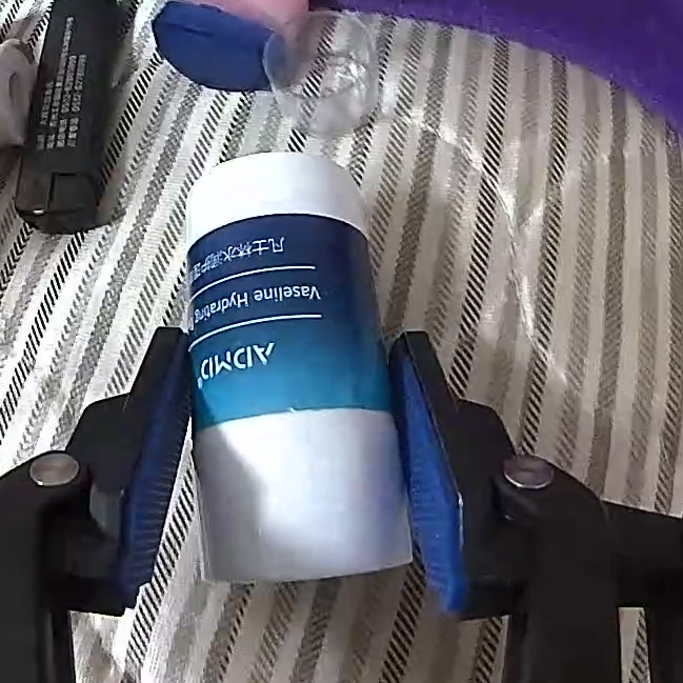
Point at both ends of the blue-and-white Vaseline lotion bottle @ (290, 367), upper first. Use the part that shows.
(272, 153) and (309, 579)
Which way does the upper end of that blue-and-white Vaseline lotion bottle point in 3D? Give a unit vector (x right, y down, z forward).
(-0.11, -0.96, 0.24)
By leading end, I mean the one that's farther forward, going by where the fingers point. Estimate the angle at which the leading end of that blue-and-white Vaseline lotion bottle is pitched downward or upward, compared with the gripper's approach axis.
47° upward
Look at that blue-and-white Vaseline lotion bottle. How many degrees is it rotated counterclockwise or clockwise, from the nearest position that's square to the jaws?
7° counterclockwise
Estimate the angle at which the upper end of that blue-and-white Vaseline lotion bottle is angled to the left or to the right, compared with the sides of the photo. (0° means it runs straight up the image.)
5° to the left
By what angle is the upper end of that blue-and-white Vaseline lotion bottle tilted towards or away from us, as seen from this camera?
13° away from us
